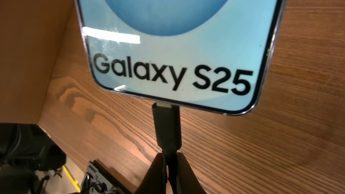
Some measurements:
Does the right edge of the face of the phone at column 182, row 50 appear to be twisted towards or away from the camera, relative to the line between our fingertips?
towards the camera
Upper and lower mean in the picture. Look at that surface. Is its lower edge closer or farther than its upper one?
farther
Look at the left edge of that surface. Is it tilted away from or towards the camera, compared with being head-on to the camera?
away from the camera
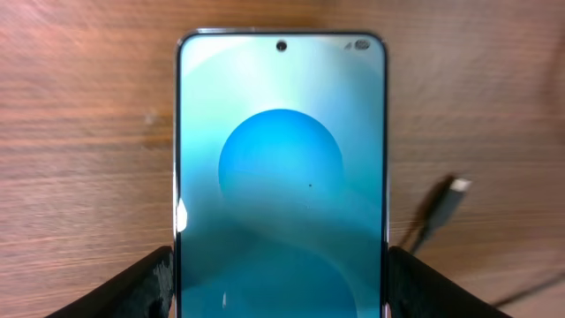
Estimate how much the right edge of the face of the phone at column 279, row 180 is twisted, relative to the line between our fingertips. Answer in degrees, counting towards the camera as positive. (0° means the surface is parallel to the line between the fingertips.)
-2
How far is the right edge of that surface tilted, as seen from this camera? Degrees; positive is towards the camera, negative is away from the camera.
-2
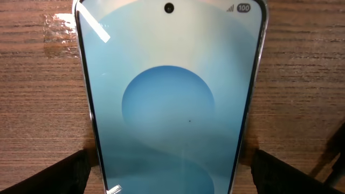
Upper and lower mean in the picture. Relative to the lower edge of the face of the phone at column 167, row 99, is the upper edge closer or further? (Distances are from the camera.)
closer
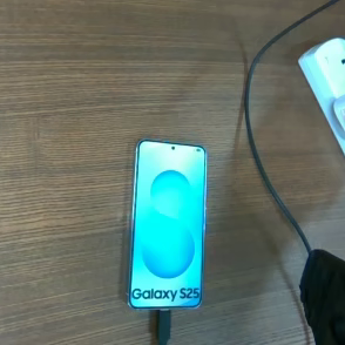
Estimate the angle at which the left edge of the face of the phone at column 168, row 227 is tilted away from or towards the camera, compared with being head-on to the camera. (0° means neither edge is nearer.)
23° towards the camera
